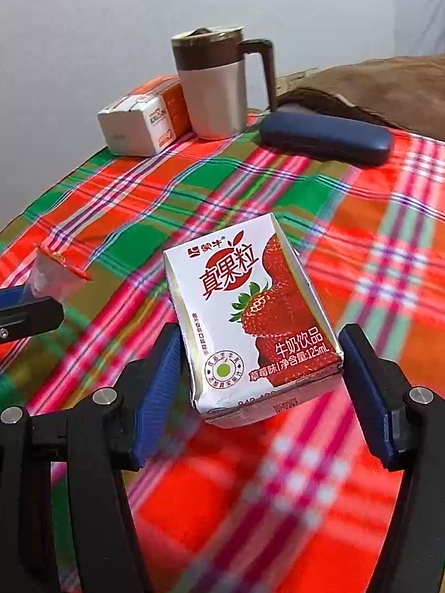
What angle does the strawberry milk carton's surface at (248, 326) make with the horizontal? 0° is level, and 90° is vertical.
7 degrees
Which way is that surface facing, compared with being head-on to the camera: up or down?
up
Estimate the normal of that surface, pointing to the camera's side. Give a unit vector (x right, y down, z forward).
[-0.25, -0.48, -0.84]
